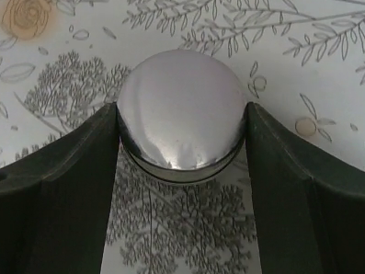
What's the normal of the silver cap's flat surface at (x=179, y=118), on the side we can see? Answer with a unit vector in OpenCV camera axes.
(-0.03, -0.29, -0.96)
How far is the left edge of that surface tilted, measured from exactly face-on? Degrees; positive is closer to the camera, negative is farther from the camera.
-2
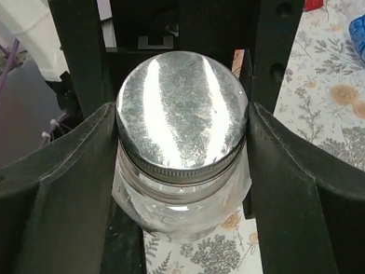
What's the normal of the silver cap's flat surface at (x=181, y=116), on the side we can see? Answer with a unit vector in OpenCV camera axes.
(0.01, -0.46, -0.89)
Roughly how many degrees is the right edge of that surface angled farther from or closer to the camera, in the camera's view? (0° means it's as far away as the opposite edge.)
0°
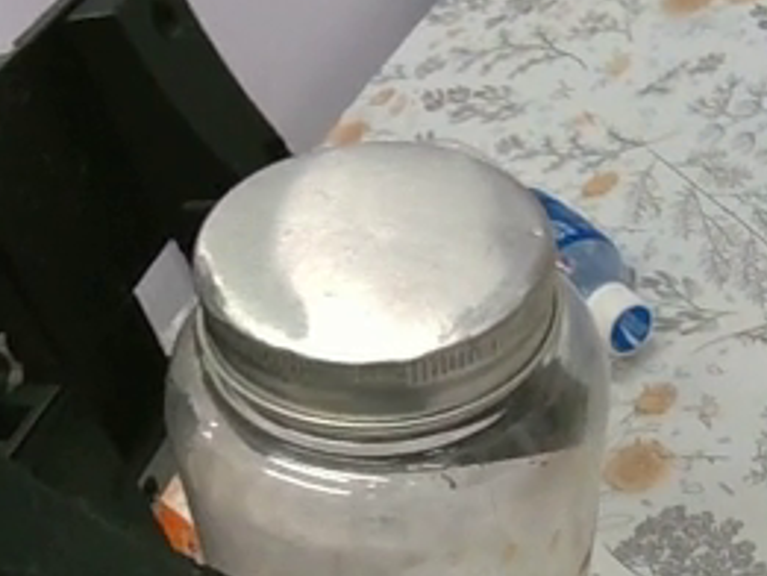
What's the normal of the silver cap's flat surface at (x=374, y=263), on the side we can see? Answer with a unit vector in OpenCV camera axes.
(-0.08, -0.77, -0.64)
